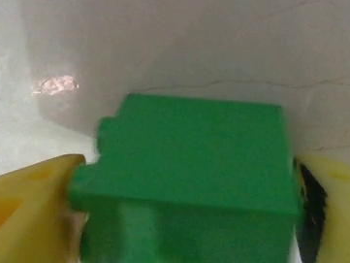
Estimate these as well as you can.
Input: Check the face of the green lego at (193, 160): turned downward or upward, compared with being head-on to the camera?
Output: Up
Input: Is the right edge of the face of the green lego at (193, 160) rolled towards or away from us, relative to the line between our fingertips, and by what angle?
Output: 0°
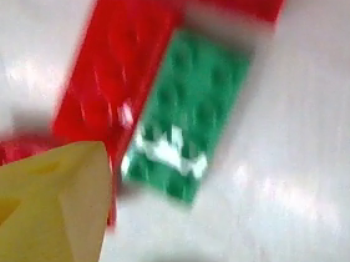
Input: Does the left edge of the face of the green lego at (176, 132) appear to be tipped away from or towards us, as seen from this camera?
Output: Away
